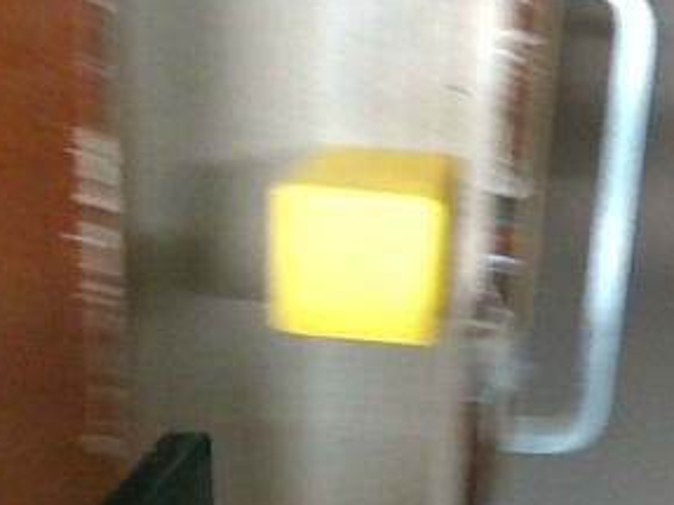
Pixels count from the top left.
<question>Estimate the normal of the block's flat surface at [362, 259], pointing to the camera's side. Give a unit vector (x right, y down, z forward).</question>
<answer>(-0.29, 0.37, -0.88)</answer>
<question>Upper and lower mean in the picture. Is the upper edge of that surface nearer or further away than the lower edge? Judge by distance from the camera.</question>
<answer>Nearer.</answer>
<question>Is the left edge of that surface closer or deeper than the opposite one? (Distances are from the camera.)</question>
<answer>Deeper.</answer>
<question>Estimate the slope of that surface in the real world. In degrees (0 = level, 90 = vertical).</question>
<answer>1 degree.</answer>
